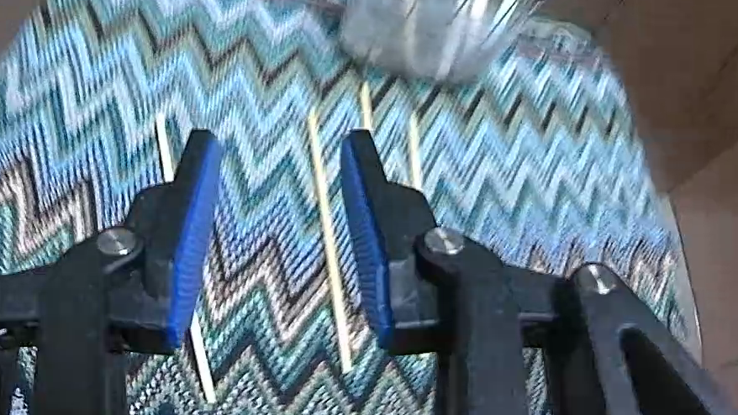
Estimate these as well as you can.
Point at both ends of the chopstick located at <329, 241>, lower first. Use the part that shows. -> <348, 373> and <309, 108>
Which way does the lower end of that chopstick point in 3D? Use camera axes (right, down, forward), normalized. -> x=0.18, y=0.92, z=-0.36
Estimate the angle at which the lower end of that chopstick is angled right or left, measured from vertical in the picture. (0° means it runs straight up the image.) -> 8 degrees right
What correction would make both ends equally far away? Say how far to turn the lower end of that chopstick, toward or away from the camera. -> turn it 19 degrees away from the camera
